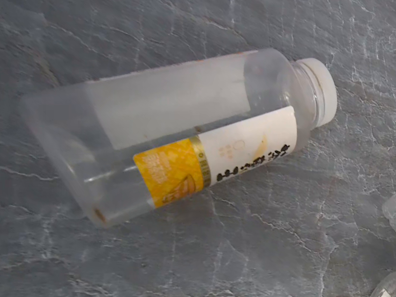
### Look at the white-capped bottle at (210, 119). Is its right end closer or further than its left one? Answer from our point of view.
Further

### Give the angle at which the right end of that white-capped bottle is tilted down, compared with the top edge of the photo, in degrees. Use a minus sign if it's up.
-18

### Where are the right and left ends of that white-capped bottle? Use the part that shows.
(333, 79) and (55, 169)

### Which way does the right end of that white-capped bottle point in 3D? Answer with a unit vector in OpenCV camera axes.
[0.88, -0.39, 0.27]

